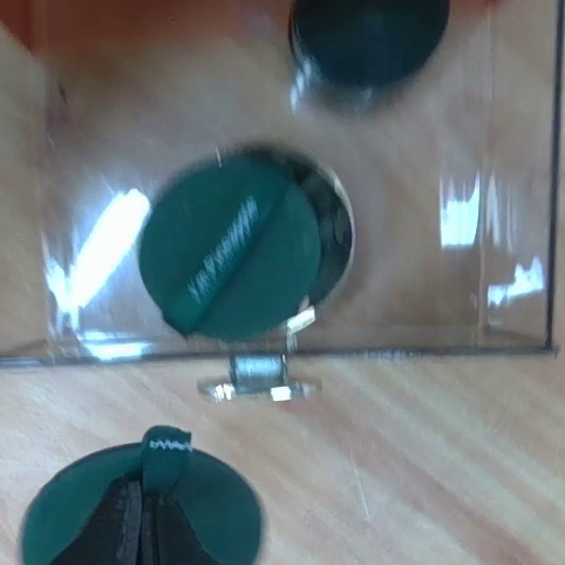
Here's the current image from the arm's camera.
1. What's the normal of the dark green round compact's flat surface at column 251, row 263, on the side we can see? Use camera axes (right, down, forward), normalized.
[0.12, 0.01, -0.99]
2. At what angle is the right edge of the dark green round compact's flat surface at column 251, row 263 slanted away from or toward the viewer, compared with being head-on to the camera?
away by 5°
